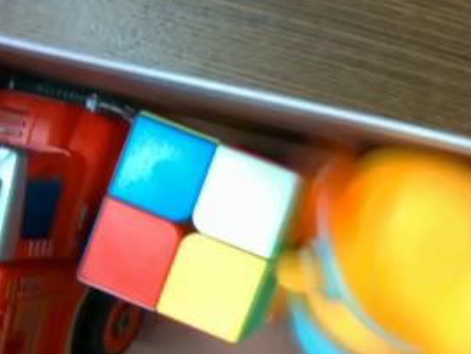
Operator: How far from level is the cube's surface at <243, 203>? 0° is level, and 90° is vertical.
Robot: 1 degree
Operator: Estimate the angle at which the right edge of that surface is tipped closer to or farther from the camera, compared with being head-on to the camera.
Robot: 16 degrees closer to the camera
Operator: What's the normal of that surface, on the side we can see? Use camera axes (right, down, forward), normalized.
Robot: (-0.30, -0.06, -0.95)
